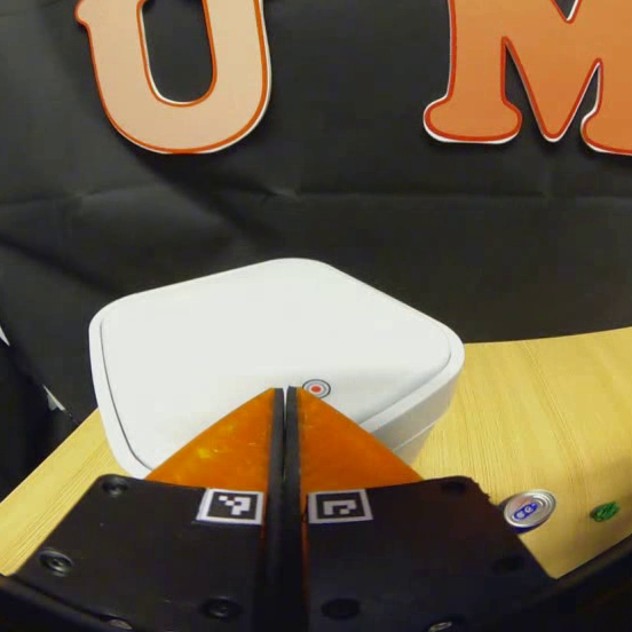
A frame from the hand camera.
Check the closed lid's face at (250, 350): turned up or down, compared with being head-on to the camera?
up
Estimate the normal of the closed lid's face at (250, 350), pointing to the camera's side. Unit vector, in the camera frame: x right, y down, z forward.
(0.02, -0.81, -0.59)
